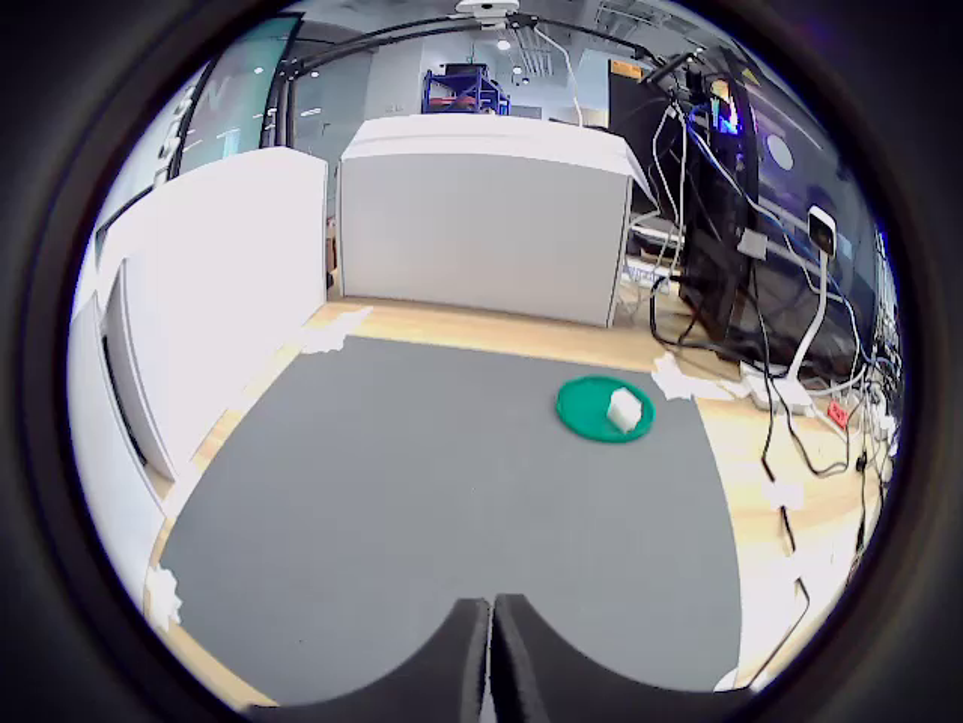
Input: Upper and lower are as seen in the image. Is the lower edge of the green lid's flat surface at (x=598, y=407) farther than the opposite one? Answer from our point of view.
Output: nope
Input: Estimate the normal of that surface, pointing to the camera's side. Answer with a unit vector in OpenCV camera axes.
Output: x=0.04, y=-0.85, z=-0.52
